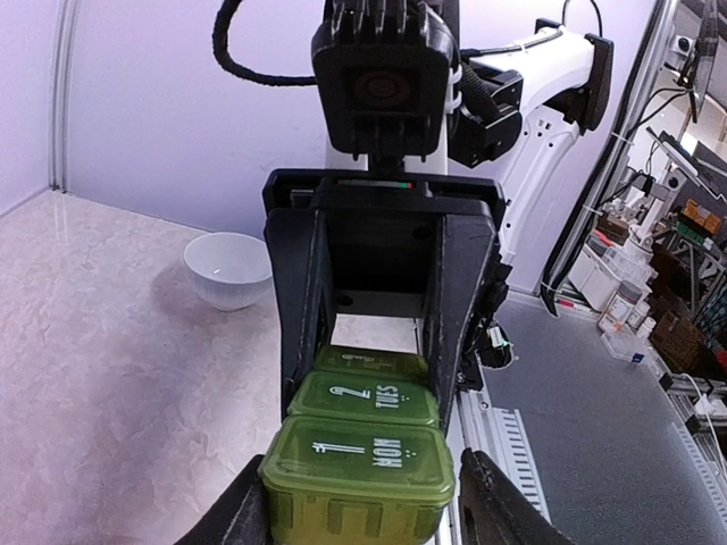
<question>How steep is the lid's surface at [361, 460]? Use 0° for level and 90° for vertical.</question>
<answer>21°</answer>
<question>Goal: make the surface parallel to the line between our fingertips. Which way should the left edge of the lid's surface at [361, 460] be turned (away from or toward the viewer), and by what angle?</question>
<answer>turn it away from the viewer by 5°</answer>
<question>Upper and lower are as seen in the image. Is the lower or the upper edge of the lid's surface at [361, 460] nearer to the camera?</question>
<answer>lower</answer>
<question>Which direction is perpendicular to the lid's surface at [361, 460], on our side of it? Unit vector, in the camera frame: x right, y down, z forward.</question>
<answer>(0.06, -0.97, -0.23)</answer>
